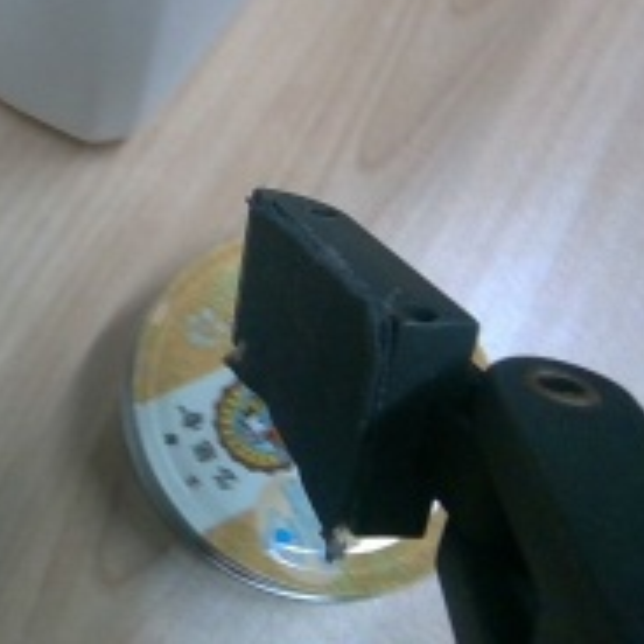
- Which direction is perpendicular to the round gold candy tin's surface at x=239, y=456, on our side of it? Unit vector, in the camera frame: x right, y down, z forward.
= x=0.31, y=-0.30, z=-0.90
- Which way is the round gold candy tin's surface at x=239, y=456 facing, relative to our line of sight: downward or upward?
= Up.
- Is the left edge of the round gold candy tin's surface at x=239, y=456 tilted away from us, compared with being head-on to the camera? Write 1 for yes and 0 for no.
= 0
